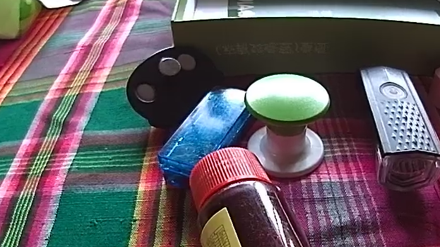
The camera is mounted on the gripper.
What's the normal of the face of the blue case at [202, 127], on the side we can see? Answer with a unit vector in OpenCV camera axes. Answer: (0.02, -0.68, -0.73)
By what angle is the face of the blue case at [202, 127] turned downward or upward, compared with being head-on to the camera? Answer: 42° up
